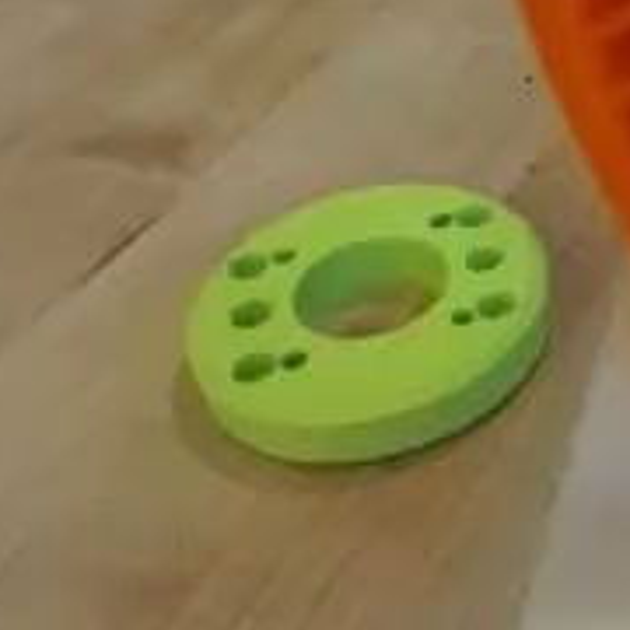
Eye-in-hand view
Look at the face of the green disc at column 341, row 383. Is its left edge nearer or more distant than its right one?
More distant

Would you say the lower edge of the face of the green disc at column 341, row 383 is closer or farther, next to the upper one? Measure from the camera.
Closer

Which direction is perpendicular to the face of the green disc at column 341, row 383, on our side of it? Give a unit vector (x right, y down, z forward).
x=-0.21, y=-0.69, z=-0.69

